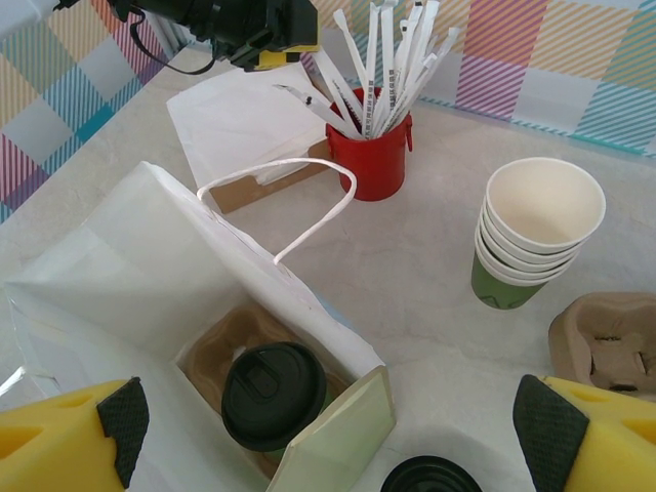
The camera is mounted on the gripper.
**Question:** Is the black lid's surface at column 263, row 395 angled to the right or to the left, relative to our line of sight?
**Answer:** Left

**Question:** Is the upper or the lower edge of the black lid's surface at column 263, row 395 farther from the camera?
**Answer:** Upper

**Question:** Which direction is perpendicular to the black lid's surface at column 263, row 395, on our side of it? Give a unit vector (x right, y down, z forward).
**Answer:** (-0.31, -0.62, -0.72)

